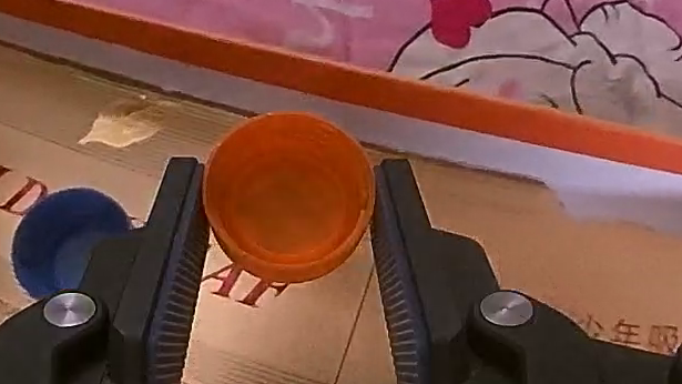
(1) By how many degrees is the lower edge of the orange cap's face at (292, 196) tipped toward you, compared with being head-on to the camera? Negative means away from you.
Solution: 10
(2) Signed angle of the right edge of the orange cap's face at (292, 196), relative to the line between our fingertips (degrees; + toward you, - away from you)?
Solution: 3
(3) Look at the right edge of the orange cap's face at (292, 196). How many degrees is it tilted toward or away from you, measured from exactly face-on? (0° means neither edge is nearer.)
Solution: 3 degrees toward.
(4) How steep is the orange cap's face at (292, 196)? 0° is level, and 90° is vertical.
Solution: 11 degrees.
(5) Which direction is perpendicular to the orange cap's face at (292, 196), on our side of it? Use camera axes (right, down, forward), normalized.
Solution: x=0.01, y=-0.18, z=-0.98
